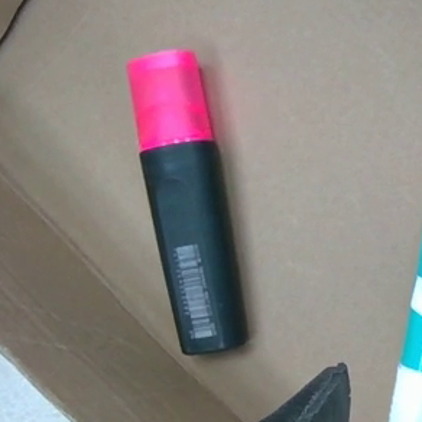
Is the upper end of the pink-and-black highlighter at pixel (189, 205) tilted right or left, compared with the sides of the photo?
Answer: left
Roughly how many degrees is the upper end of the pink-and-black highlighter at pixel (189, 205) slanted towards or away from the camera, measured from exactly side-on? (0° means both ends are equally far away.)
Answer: 5 degrees away
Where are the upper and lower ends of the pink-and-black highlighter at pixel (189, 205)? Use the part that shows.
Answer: (158, 50) and (219, 351)
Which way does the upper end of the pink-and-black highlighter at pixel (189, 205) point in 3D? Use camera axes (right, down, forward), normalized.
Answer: x=-0.18, y=-0.98, z=0.07
